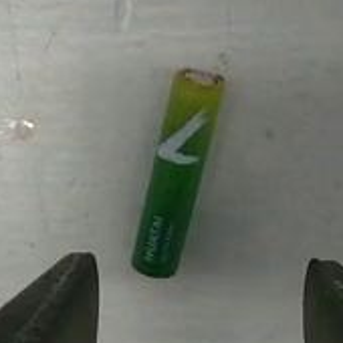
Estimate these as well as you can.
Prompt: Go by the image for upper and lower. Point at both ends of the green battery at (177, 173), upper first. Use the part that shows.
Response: (201, 70) and (153, 277)

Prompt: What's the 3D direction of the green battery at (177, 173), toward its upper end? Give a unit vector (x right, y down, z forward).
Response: (0.21, -0.93, -0.31)

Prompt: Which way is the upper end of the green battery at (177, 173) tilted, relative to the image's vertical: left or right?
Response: Right

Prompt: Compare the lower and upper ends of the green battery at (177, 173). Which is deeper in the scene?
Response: The lower end

